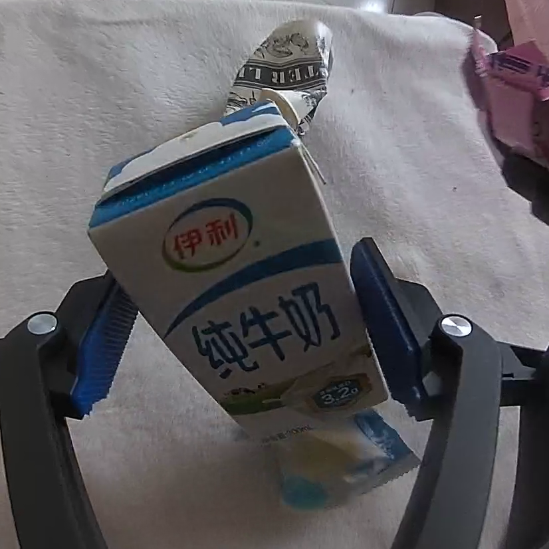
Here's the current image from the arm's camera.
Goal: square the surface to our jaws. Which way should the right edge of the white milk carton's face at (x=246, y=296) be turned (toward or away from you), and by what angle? Turn it 7° toward me
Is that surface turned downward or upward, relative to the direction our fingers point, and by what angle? 0°
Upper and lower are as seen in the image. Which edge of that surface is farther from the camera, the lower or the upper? Lower
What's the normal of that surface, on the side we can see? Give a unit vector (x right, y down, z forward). (0.18, 0.55, -0.81)
